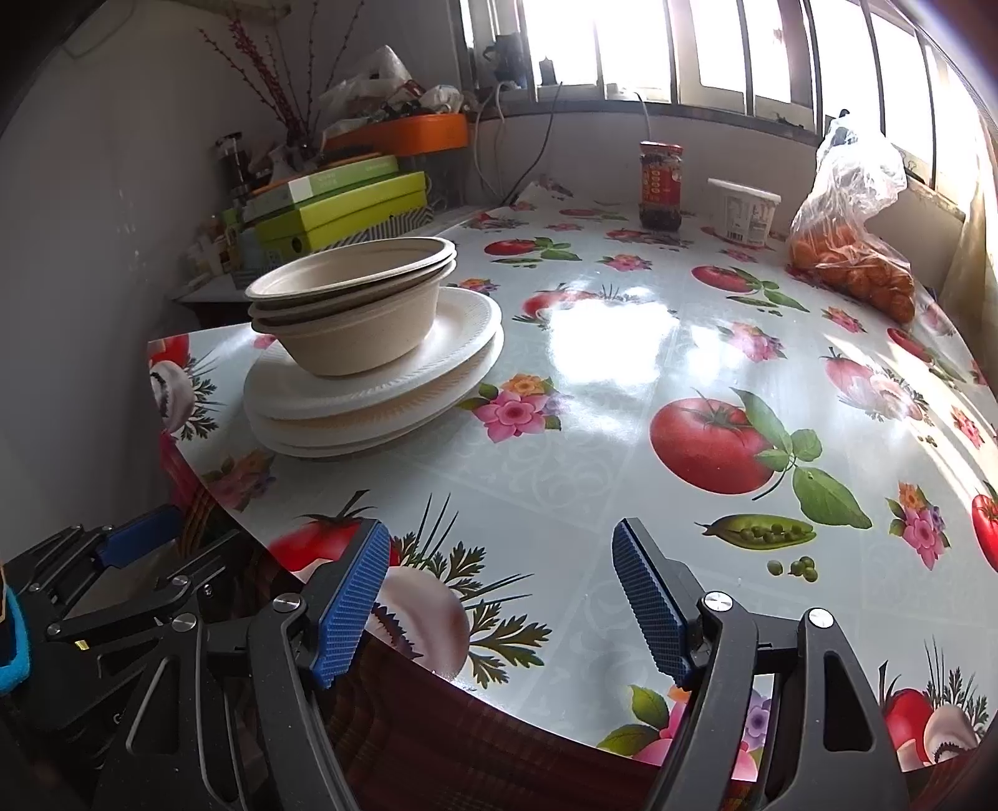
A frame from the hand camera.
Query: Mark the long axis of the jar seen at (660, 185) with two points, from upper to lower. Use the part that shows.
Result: (659, 140) and (658, 230)
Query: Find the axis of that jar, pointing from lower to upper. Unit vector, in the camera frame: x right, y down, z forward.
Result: x=-0.10, y=-0.77, z=-0.63
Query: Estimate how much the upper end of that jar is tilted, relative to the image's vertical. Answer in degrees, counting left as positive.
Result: -1
